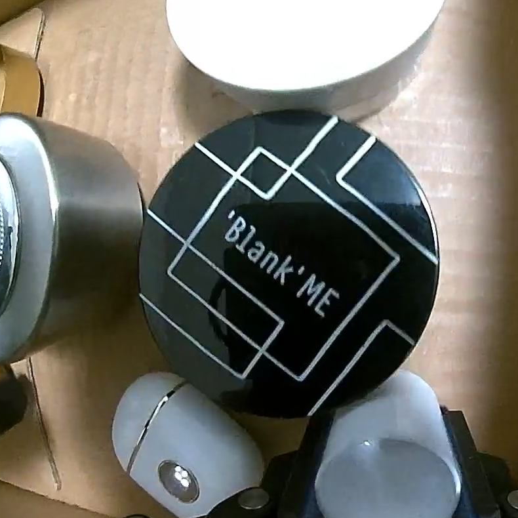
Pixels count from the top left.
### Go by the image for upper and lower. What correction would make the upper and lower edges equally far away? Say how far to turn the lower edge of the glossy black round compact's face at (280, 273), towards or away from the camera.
Turn it 6° towards the camera.

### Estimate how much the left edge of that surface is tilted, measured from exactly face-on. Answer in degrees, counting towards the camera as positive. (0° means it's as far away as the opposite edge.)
-12

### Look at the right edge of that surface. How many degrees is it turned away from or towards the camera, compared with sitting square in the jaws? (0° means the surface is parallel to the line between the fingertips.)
3° away from the camera.

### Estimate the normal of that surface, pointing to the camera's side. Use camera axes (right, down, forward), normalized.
x=-0.26, y=0.06, z=-0.96

